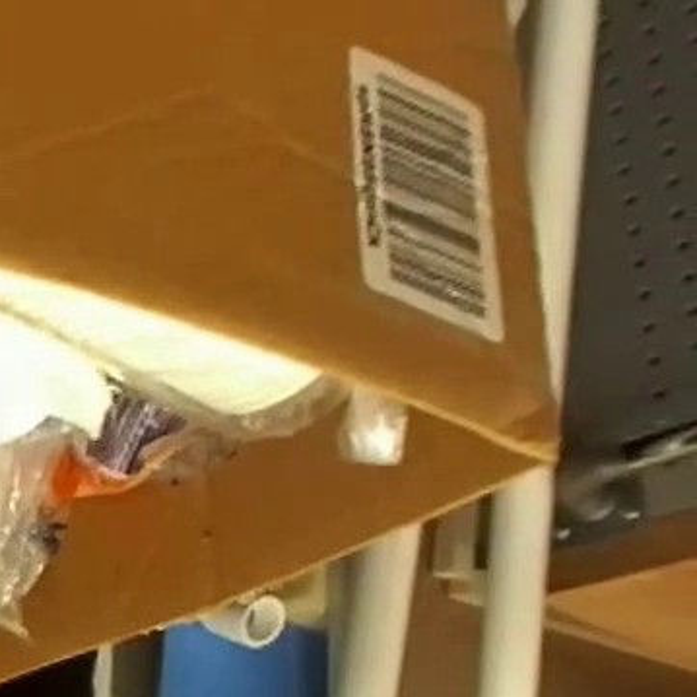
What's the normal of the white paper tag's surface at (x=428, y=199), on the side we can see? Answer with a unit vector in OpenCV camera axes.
[0.75, -0.40, -0.53]

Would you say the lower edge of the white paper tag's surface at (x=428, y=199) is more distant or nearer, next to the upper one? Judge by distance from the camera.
nearer

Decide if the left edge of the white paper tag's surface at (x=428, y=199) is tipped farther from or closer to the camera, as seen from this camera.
closer

